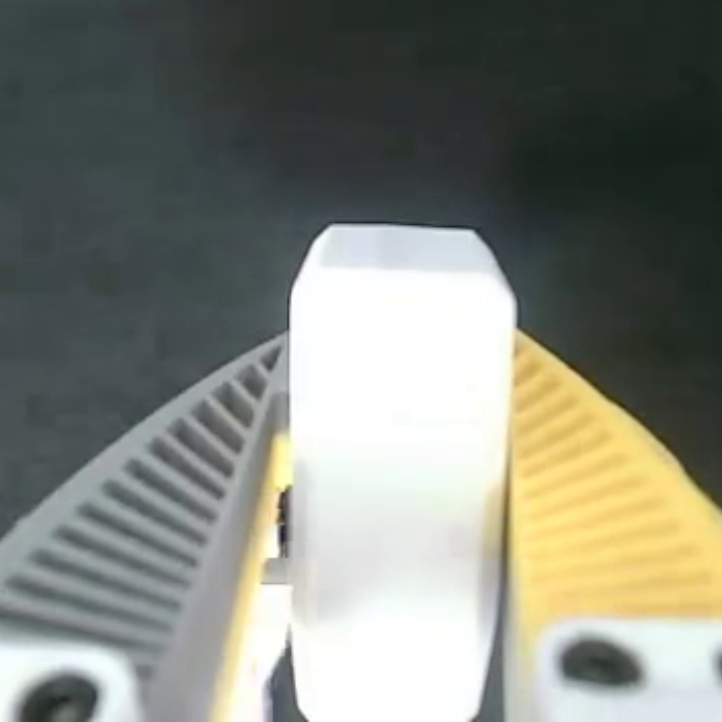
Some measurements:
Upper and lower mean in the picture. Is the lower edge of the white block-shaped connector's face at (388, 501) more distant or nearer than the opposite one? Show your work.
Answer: Normal (right, down, forward): x=-0.02, y=0.26, z=-0.96
Result: More distant
